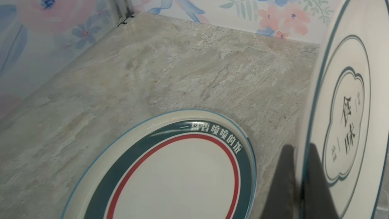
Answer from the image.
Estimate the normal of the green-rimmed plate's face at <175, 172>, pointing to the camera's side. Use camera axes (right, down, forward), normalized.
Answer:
[-0.11, -0.56, -0.82]
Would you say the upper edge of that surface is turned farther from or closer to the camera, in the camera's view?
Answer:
Farther.
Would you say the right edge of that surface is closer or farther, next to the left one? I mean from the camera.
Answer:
Closer.
